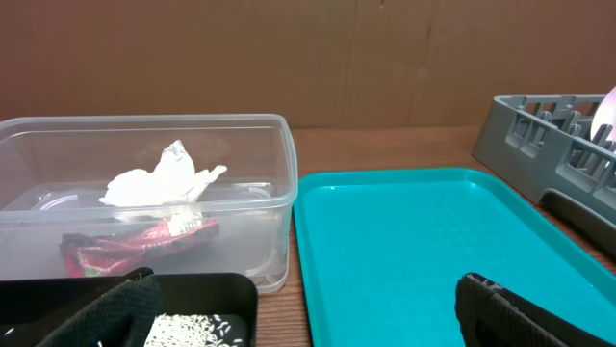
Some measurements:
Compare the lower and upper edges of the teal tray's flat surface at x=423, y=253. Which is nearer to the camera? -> the lower edge
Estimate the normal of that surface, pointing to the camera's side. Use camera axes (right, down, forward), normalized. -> [0.04, -0.85, -0.52]
